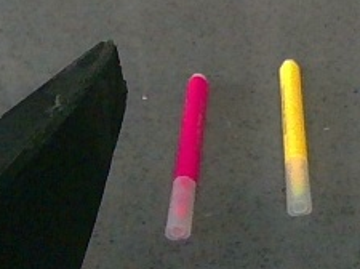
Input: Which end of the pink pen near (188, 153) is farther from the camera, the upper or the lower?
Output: upper
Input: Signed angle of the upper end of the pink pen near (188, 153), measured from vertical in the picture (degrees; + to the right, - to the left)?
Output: 8
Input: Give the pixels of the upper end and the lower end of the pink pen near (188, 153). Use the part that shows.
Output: (200, 74) and (176, 239)
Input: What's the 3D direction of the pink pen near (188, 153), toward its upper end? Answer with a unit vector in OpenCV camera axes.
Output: [0.10, -0.75, 0.65]
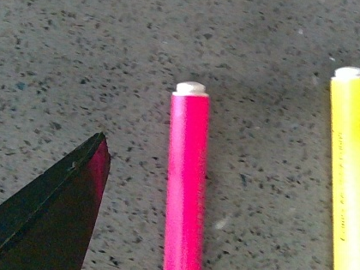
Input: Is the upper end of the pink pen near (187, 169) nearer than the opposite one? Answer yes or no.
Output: yes
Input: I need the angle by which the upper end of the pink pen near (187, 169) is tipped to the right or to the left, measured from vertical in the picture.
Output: right by 3 deg
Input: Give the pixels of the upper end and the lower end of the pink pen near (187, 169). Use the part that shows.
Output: (191, 82) and (182, 269)
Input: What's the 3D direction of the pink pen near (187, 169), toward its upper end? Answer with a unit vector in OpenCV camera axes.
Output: [0.04, -0.99, -0.10]
